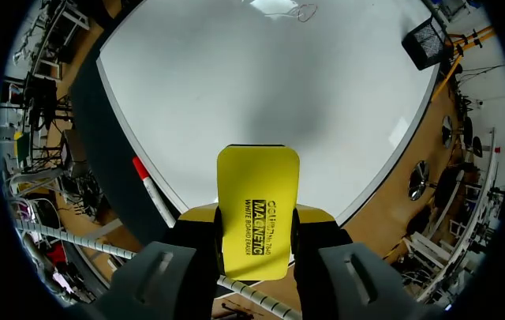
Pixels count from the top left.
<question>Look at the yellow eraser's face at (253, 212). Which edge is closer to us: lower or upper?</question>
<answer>The upper edge</answer>
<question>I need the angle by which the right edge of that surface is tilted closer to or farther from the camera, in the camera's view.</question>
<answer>0 degrees</answer>
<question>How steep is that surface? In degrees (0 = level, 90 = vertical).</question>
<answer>5 degrees</answer>
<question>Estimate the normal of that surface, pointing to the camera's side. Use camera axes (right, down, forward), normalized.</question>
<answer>(-0.01, 0.08, -1.00)</answer>
